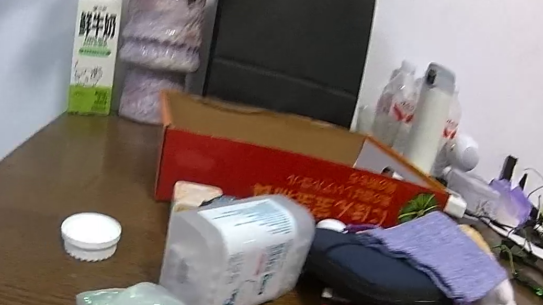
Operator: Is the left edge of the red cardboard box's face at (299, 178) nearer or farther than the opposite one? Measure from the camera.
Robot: Nearer
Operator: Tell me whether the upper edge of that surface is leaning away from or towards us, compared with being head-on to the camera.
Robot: Towards
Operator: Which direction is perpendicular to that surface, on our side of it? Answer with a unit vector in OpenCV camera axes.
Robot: x=0.22, y=0.34, z=-0.92
